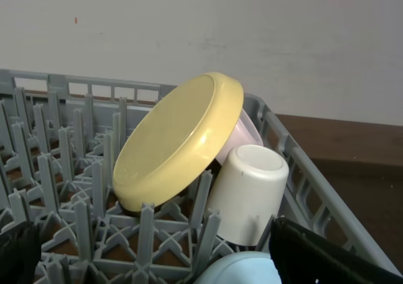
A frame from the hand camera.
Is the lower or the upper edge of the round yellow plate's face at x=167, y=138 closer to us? Lower
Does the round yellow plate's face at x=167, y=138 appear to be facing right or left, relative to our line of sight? Left
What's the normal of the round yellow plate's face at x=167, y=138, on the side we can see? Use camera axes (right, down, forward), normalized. x=-0.64, y=-0.60, z=-0.47
